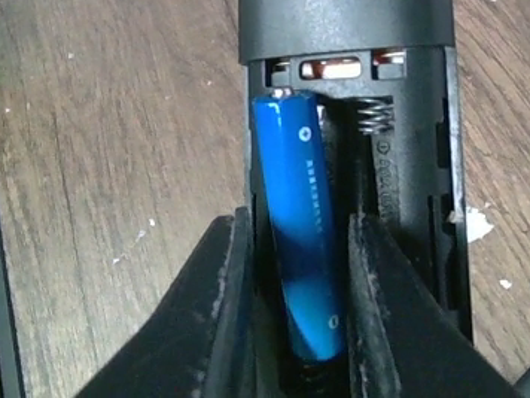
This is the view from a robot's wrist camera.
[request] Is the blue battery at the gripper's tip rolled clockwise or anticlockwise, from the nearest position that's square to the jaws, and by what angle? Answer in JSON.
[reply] {"direction": "anticlockwise", "degrees": 9}
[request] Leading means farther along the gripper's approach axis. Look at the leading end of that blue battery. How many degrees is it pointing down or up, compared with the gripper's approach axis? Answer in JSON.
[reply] {"direction": "up", "degrees": 69}
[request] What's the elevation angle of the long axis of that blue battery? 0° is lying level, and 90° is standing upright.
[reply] 33°
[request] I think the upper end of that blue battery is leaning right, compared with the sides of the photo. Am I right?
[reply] no
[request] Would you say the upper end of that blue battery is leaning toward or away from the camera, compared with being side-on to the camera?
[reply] toward
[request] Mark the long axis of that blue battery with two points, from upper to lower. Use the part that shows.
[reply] 282,91 and 322,361
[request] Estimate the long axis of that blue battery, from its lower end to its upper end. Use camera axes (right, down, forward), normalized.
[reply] x=-0.16, y=-0.93, z=-0.32
